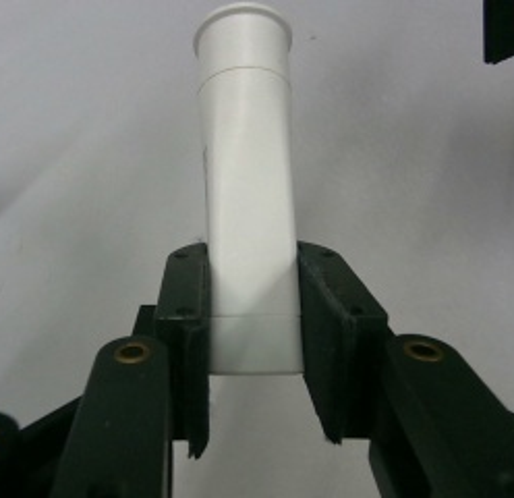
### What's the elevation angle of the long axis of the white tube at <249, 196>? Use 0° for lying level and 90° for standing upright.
17 degrees

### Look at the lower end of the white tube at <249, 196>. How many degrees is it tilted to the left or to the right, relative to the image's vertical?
right by 2 degrees

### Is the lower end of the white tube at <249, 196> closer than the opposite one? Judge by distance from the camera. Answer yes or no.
yes

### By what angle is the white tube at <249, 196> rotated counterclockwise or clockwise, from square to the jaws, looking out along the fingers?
CCW by 1 degree

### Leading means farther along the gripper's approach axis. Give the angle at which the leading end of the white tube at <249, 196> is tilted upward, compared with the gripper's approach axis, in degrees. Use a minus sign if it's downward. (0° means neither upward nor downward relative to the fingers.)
58

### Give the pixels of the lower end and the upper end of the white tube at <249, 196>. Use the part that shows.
<256, 373> and <240, 3>

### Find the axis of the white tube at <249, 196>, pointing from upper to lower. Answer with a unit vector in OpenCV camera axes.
(0.04, 0.97, -0.24)

